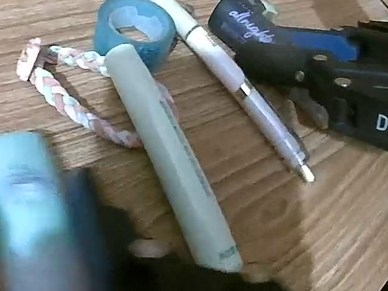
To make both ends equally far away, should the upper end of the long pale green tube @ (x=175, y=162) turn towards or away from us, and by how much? Turn it 17° towards us.
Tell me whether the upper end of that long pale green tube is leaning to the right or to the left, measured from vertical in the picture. Left.
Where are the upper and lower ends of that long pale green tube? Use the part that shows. (x=114, y=48) and (x=226, y=279)
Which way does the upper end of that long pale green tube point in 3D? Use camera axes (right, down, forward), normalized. (-0.47, -0.84, 0.27)
